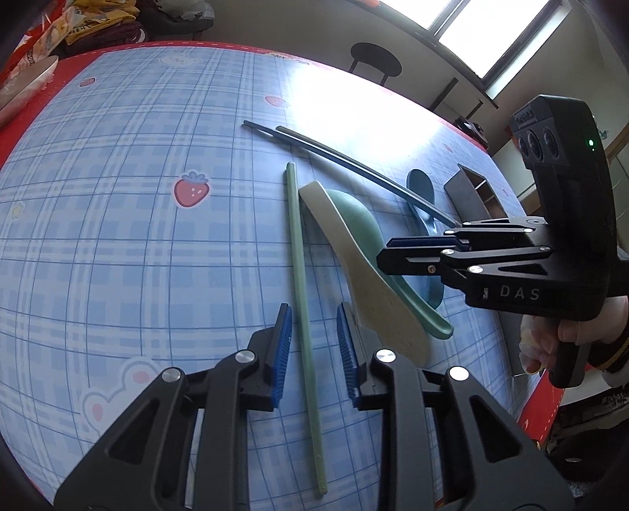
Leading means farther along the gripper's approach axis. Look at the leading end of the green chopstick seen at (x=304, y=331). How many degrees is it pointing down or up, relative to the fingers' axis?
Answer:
50° up
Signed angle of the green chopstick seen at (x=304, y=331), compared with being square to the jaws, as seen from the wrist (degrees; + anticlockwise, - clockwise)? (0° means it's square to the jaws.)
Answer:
8
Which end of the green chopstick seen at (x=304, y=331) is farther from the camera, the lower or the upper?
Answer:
Upper
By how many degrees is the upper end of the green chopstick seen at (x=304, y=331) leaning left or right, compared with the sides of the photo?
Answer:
6° left
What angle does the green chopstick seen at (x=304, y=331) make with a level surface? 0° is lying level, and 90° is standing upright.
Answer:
1°
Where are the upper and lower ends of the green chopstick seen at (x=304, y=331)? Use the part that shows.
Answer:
(x=291, y=162) and (x=324, y=495)
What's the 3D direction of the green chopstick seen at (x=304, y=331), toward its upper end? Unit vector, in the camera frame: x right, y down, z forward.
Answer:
x=-0.10, y=-0.91, z=0.41
